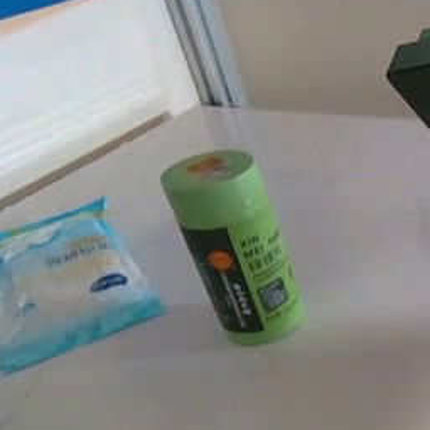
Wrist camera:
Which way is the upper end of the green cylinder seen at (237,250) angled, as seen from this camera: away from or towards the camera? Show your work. Ends: upper (204,154); lower (269,341)
Axis, lower to upper (right, down, forward): (-0.27, -0.88, -0.39)
Result: Towards the camera.
